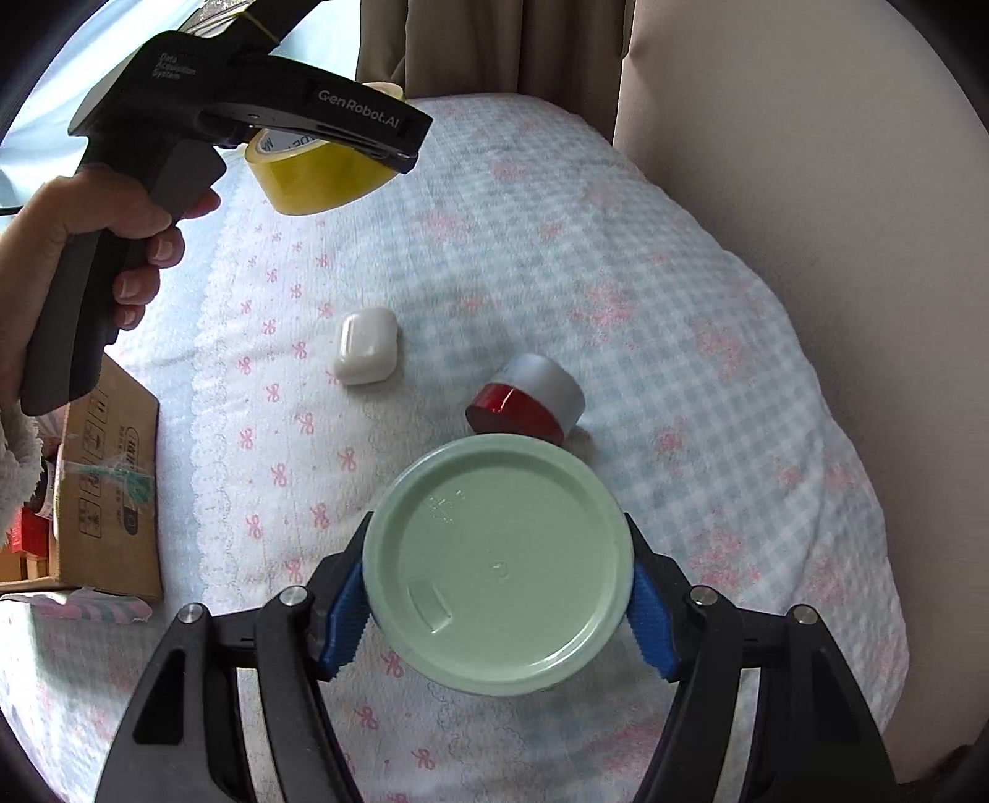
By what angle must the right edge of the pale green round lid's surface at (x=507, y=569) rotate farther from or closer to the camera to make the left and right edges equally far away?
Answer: 0 deg
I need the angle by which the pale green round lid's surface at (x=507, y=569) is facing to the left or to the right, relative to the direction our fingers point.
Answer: left by 2 deg
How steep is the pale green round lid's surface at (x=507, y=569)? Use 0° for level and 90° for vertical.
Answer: 4 deg
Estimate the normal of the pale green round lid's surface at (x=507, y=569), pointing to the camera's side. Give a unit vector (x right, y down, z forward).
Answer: [-0.03, -0.39, -0.92]
